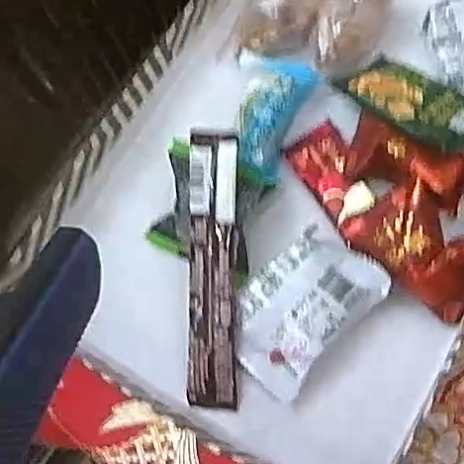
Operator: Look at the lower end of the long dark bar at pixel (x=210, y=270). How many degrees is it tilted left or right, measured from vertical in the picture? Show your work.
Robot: Ends: lower (x=211, y=408); upper (x=213, y=131)
Result: 0 degrees
